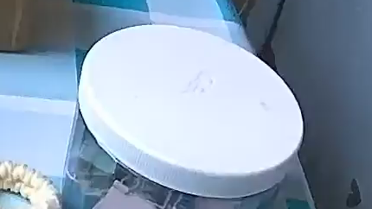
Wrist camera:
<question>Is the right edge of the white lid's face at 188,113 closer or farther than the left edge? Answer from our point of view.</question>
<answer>Farther.</answer>
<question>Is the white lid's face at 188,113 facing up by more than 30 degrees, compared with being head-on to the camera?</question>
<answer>Yes.</answer>
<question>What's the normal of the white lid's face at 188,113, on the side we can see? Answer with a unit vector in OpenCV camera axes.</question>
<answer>(0.26, -0.76, -0.60)</answer>
